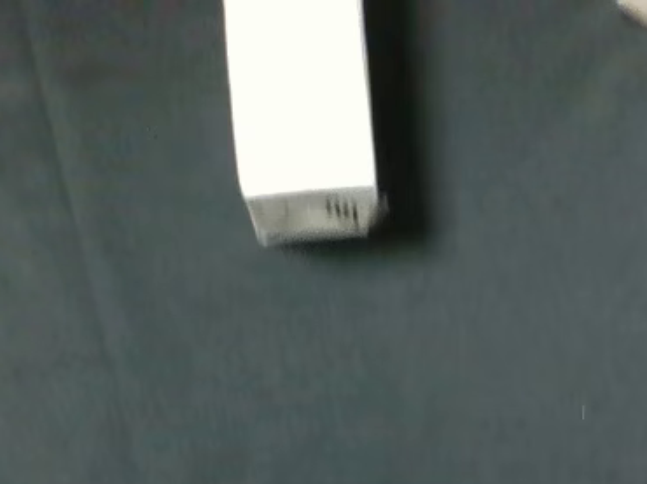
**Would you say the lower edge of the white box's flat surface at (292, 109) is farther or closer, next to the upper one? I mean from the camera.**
closer

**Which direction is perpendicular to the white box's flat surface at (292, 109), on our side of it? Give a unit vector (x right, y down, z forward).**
[0.01, -0.27, -0.96]

